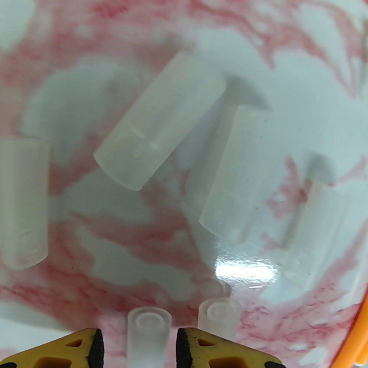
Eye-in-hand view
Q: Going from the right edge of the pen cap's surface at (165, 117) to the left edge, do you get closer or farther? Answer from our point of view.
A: Closer.
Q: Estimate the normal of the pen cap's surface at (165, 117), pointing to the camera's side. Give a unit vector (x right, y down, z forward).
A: (0.27, 0.29, -0.92)
